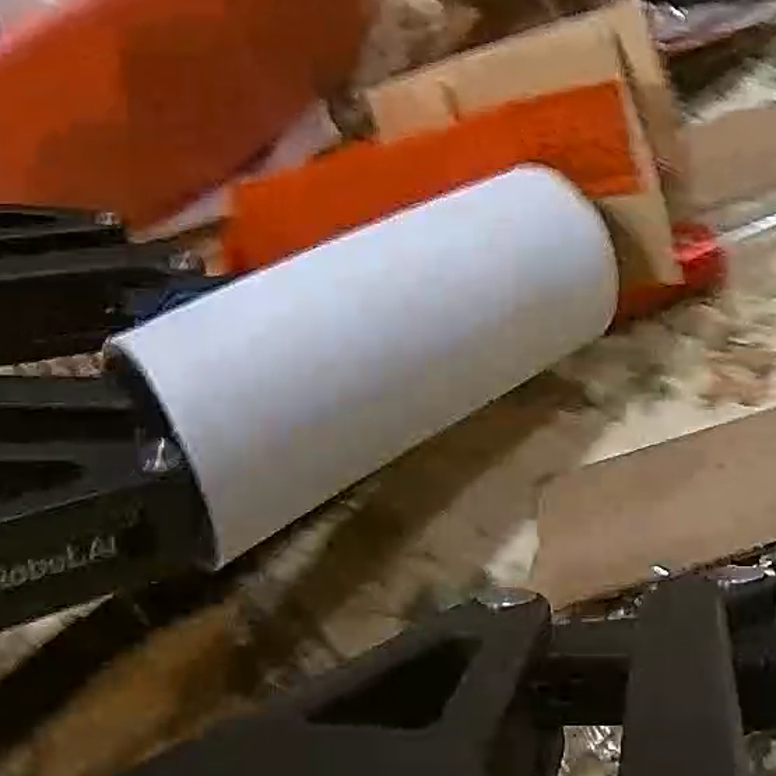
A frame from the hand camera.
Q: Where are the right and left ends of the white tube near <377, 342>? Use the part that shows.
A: <604, 224> and <158, 467>
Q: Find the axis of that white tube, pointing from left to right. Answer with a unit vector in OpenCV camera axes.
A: (0.77, -0.43, 0.48)
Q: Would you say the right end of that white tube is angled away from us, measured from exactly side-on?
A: yes
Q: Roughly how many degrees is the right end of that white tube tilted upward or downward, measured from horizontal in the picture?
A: 29° up
